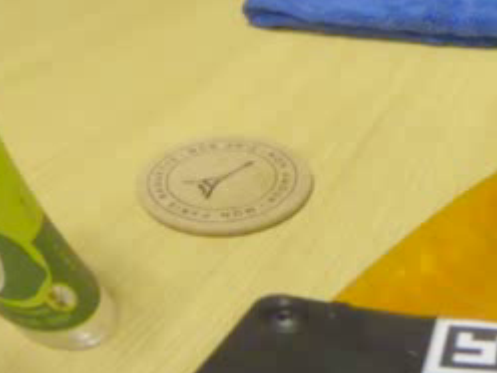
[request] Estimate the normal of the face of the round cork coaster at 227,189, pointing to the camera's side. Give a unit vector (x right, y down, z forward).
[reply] (-0.21, -0.76, -0.61)
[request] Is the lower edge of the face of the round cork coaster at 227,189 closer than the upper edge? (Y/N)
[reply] Y
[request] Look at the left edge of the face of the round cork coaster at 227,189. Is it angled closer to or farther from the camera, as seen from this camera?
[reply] farther
